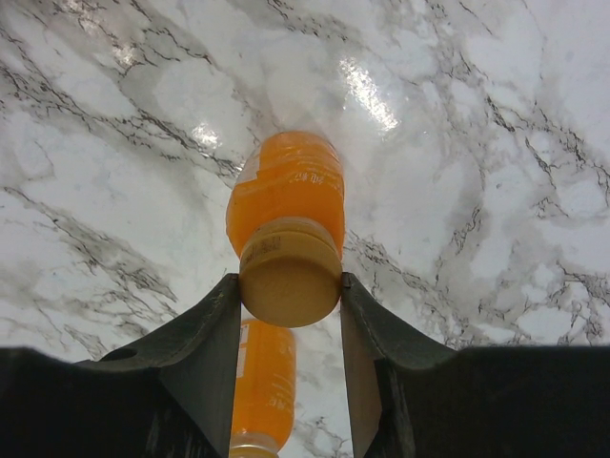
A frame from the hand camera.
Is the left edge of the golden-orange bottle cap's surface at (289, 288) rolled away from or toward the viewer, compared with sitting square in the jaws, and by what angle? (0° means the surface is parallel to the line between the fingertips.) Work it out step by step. Normal (right, down, forward): x=0.01, y=0.41, z=-0.91
Line between the fingertips: x=1.00, y=-0.01, z=-0.01
Result: Toward by 1 degree
